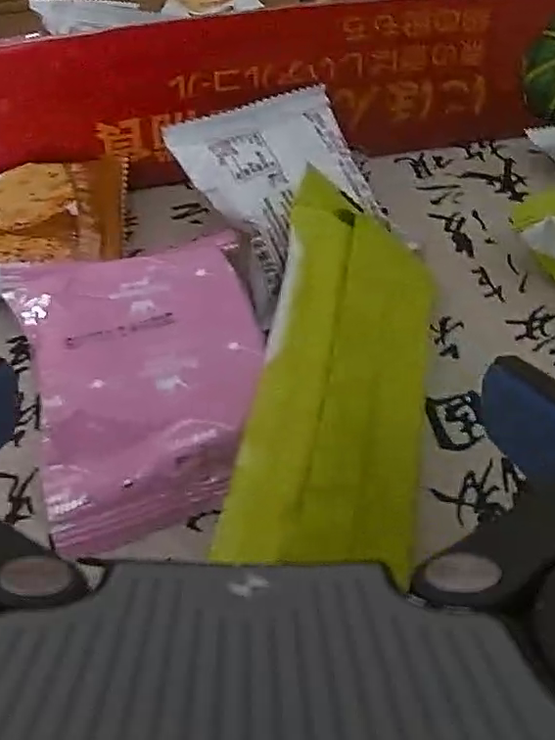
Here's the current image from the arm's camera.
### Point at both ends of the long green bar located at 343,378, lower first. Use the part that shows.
316,578 and 364,176

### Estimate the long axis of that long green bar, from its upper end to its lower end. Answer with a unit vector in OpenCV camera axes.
(-0.15, 0.76, -0.63)

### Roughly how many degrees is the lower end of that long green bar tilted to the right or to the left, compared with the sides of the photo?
left by 7°

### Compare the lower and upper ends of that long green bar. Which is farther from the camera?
upper

